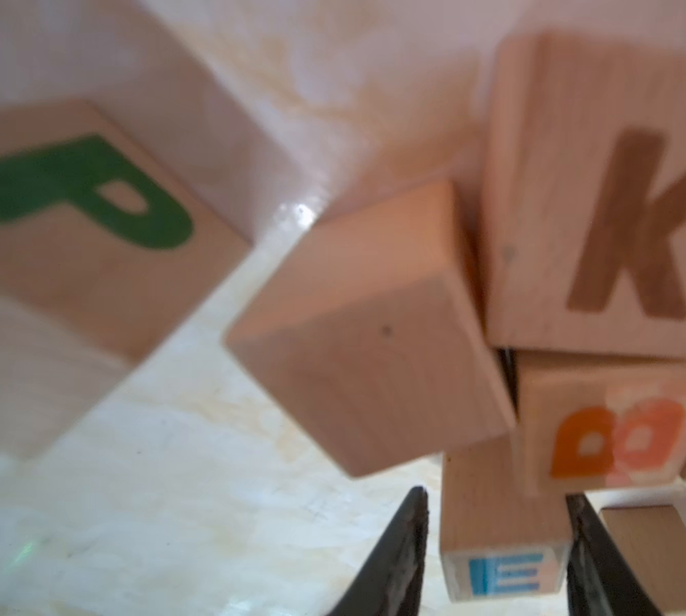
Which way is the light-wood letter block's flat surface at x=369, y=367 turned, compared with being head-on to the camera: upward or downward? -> Down
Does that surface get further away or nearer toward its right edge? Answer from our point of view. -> Nearer
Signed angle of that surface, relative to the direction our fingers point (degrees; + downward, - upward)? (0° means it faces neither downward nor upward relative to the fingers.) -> 7
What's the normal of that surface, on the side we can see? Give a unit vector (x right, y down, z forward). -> (-0.25, 0.56, -0.79)
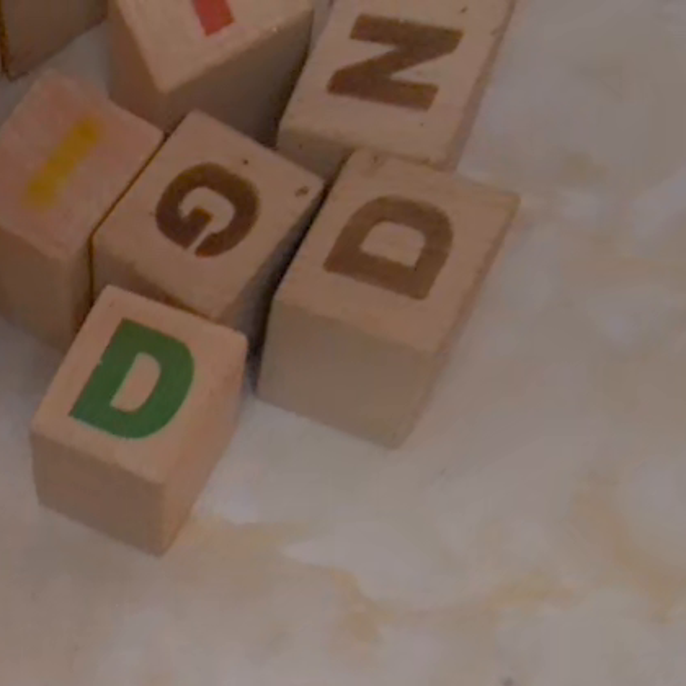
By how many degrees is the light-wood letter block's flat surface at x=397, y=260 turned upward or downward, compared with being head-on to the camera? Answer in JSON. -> {"direction": "up", "degrees": 36}
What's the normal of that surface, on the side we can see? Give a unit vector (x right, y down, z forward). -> (0.14, -0.55, -0.82)
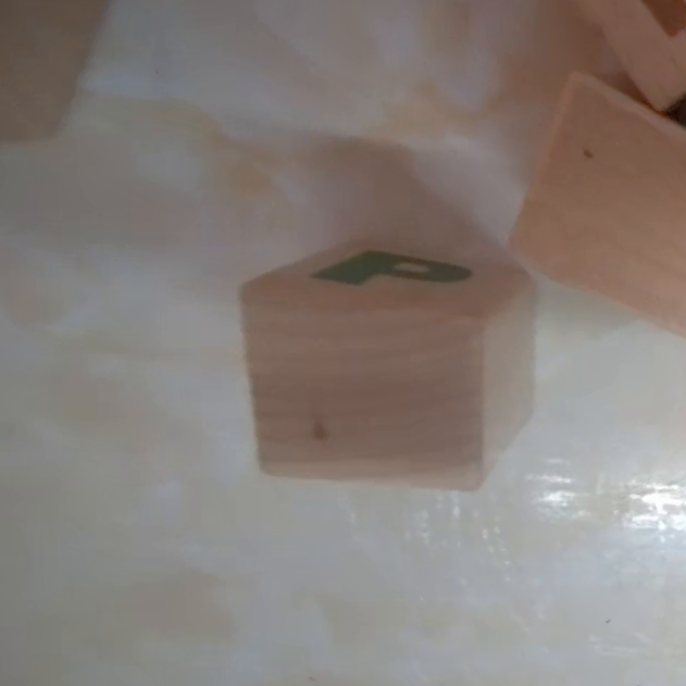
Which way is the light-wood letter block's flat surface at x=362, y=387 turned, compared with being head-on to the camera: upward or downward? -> Down
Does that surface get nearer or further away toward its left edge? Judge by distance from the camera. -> Further away
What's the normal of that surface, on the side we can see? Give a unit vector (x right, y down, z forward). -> (-0.41, 0.29, -0.86)
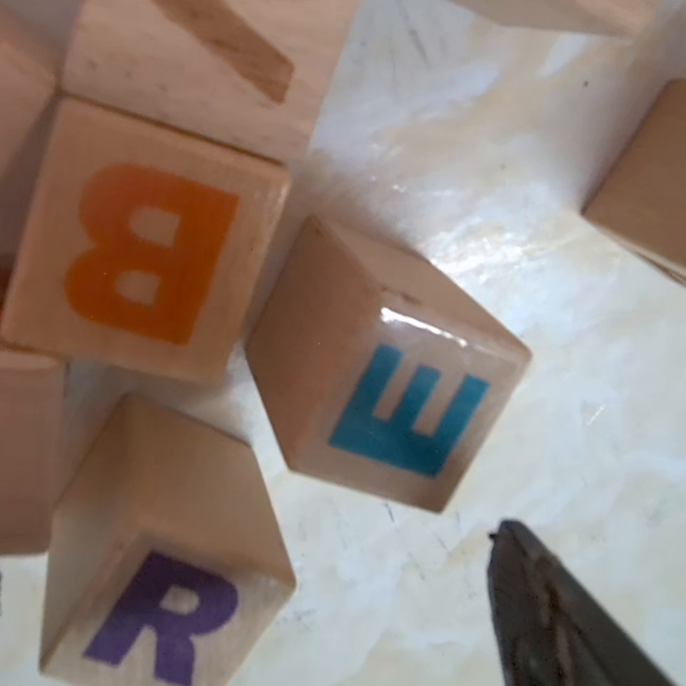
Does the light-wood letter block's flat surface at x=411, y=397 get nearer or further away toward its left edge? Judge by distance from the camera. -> Nearer
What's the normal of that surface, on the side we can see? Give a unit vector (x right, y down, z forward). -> (0.32, 0.50, -0.80)
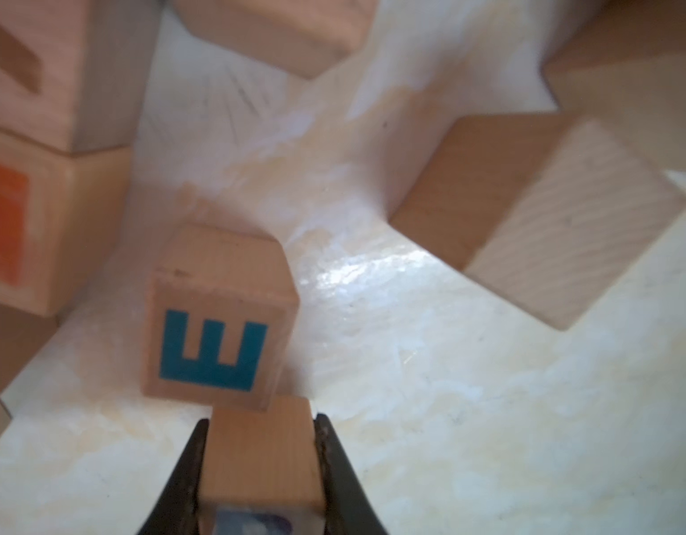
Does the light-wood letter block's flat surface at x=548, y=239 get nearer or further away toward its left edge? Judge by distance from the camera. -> Nearer
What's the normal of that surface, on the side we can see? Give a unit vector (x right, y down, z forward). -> (0.25, 0.43, -0.87)
